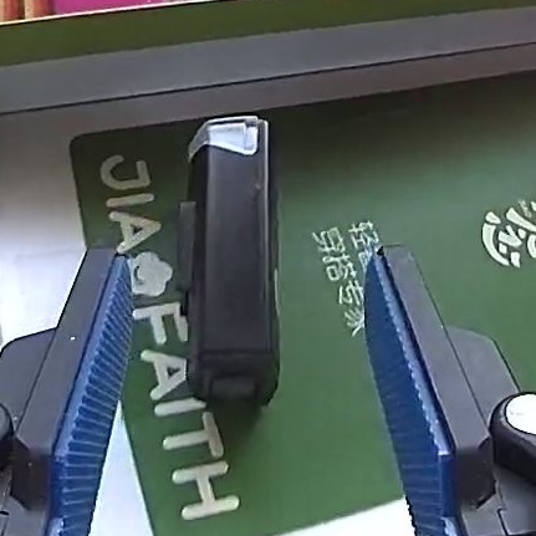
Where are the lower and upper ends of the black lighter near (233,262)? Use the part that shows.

(235,407) and (230,116)

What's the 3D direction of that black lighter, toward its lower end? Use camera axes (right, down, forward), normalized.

[0.04, 0.89, -0.45]

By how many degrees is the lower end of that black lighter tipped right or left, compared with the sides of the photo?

1° right

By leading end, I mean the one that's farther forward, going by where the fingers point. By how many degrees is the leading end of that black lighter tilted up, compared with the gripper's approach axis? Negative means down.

33

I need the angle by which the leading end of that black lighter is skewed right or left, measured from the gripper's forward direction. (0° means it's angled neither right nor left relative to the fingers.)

1° left

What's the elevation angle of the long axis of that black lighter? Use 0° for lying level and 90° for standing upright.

2°

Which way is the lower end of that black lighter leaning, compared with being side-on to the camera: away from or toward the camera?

toward

